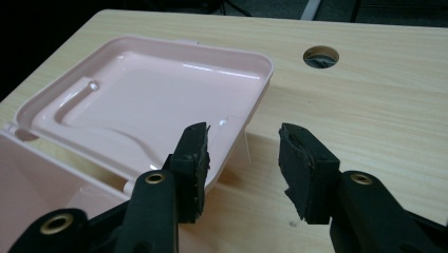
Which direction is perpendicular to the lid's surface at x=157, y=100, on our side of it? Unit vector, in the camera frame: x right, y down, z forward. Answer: x=-0.13, y=-0.60, z=-0.79
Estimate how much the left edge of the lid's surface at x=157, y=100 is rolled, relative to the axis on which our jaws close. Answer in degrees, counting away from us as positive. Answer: 8
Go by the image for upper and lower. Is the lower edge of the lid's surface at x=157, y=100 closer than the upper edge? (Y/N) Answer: Y
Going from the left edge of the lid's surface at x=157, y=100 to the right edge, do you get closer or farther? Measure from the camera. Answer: Closer
